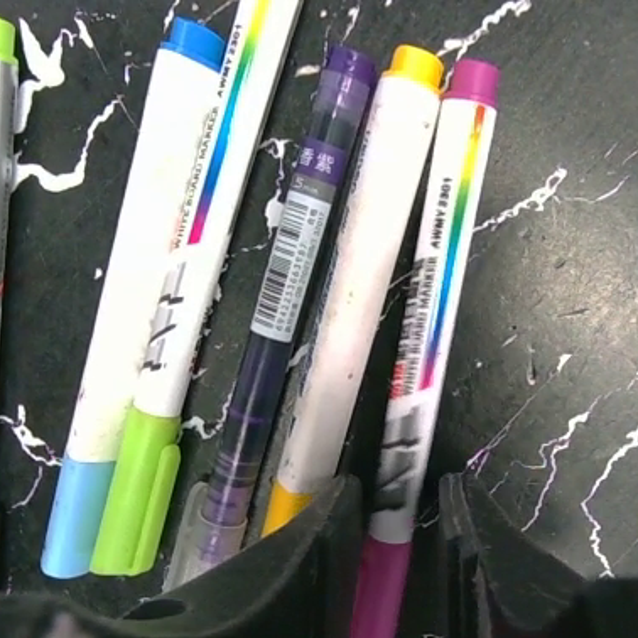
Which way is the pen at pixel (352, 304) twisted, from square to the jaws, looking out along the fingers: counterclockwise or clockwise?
Clockwise

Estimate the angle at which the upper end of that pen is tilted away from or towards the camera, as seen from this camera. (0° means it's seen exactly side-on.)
Towards by 8°

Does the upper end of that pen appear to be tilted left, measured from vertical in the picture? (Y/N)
N

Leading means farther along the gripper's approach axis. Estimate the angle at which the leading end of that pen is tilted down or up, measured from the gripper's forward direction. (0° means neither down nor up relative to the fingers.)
Up by 55°

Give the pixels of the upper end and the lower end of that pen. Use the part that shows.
(417, 48) and (294, 541)

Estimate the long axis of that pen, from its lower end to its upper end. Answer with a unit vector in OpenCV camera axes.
x=0.24, y=-0.96, z=-0.16

